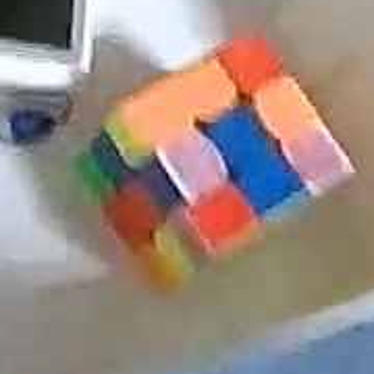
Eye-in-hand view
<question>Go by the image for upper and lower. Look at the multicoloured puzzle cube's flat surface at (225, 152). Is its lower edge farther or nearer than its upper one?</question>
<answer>Nearer</answer>
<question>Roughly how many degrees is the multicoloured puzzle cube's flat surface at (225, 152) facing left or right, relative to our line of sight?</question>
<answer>Right by 20 degrees</answer>
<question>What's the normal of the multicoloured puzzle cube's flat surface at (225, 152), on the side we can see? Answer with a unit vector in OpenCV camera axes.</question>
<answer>x=0.30, y=-0.29, z=-0.91</answer>
